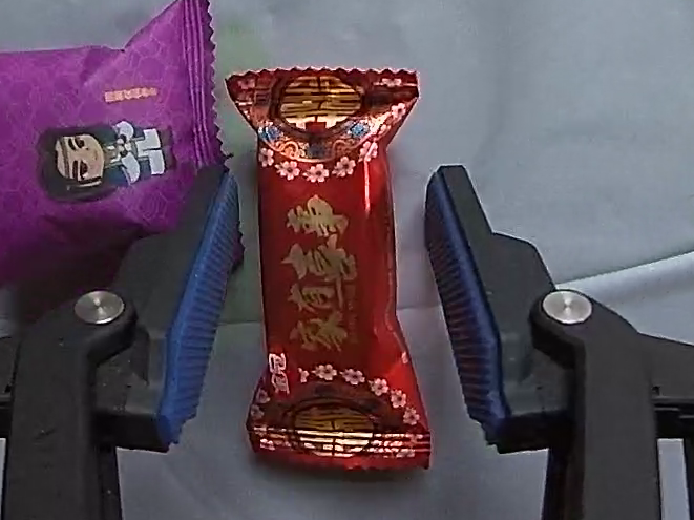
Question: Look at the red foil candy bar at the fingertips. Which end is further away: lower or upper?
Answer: the lower end

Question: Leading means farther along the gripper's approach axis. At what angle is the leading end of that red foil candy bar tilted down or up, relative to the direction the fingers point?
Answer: 64 deg up

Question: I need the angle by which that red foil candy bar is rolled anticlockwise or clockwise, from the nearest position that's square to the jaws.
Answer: 2 deg anticlockwise

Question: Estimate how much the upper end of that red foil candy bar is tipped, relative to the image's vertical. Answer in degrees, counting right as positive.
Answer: -2

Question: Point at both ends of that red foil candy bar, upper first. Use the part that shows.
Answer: (x=322, y=65) and (x=337, y=476)

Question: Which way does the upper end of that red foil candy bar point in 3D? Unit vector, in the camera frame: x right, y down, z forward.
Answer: [-0.03, -0.98, -0.18]

